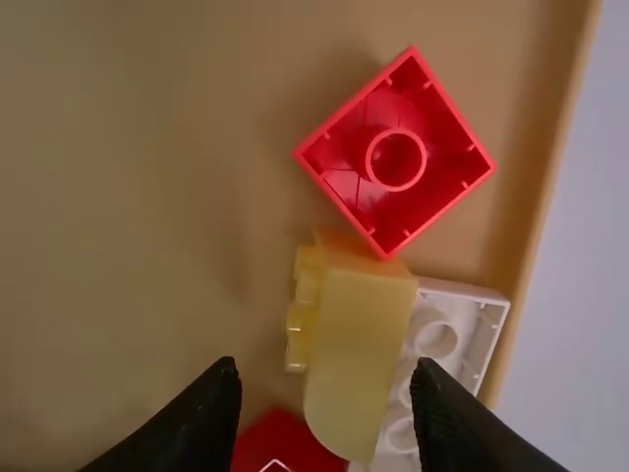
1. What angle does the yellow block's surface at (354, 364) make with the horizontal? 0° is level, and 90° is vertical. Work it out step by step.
Normal (right, down, forward): (0.02, 0.27, -0.96)
Up: (0.06, 0.29, -0.95)
Result: 3 degrees
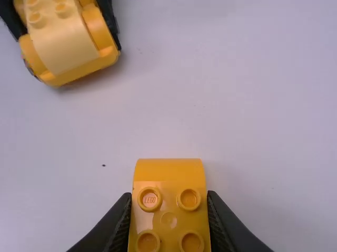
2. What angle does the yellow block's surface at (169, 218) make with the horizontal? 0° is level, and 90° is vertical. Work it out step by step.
Normal (right, down, forward): (-0.03, -0.44, -0.90)
Up: (-0.11, -0.46, -0.88)
Result: 5 degrees
